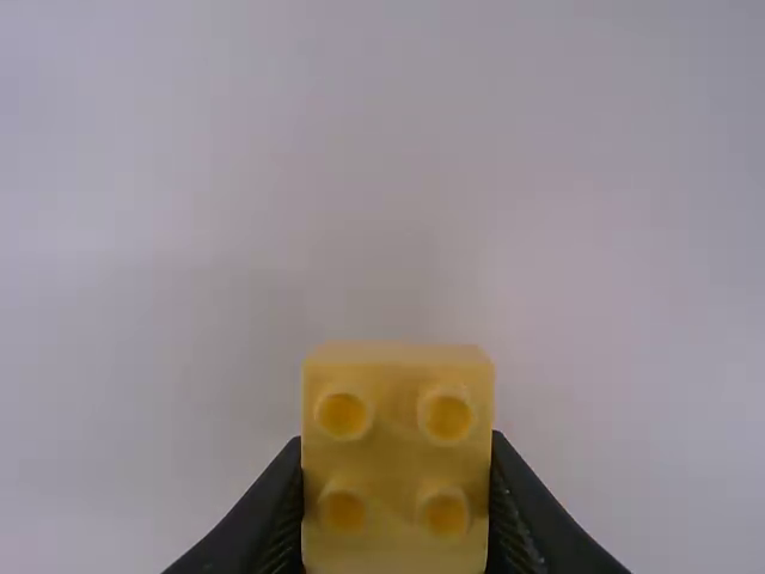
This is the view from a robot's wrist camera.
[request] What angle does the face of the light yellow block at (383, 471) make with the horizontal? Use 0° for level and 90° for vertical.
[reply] 2°
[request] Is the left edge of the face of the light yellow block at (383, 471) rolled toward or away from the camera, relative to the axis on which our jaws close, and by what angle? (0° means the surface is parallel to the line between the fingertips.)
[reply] 3° away from the camera
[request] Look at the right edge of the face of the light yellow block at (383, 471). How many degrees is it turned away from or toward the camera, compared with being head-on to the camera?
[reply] 4° toward the camera
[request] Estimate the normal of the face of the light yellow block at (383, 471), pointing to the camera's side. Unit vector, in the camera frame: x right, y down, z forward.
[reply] x=-0.08, y=-0.02, z=-1.00
